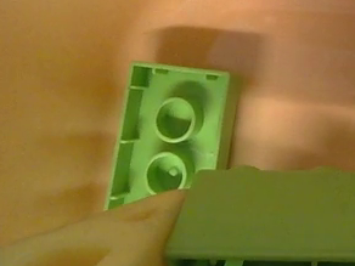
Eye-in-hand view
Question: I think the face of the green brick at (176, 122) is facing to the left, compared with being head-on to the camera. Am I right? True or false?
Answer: true

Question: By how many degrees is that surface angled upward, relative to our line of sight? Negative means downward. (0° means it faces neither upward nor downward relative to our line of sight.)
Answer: -3

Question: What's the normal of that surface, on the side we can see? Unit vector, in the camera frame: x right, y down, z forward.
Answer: x=-0.46, y=0.06, z=-0.89

